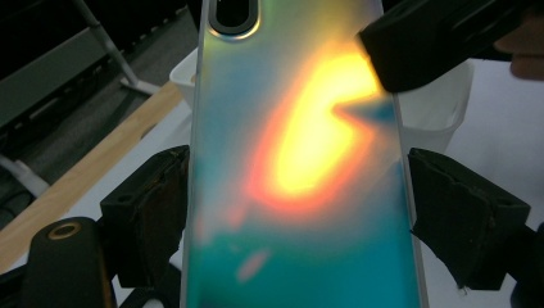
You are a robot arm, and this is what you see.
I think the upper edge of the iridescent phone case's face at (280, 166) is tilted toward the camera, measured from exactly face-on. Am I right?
No.
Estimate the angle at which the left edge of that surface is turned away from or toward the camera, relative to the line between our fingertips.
2 deg toward.
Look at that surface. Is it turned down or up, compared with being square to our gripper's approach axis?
Up.
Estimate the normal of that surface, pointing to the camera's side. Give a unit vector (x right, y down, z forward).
[0.03, -0.25, -0.97]
